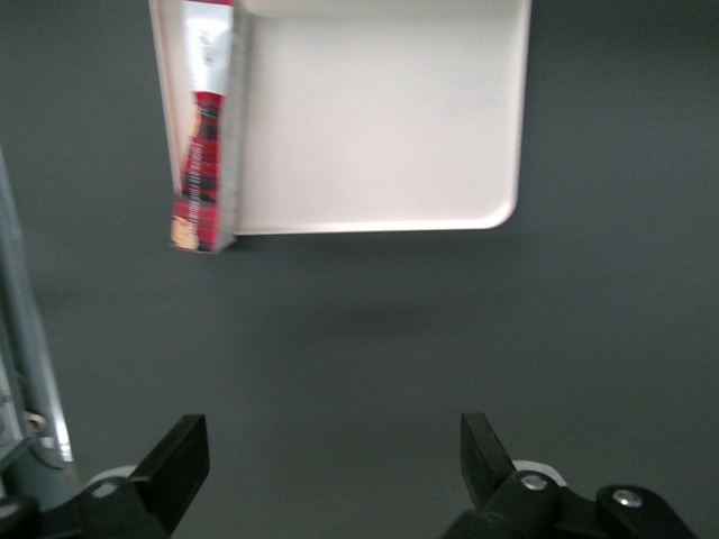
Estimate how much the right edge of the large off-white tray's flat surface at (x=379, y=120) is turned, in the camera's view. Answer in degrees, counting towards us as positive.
-3
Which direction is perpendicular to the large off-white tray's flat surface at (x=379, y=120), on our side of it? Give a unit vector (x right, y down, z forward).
[0.01, 0.26, -0.96]
